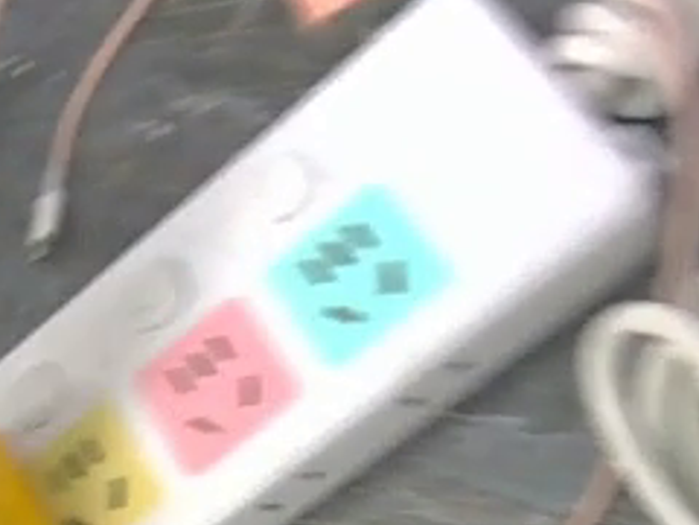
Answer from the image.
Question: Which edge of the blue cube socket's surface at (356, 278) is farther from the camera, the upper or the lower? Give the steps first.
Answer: Normal (right, down, forward): x=-0.36, y=-0.39, z=-0.85
Result: upper

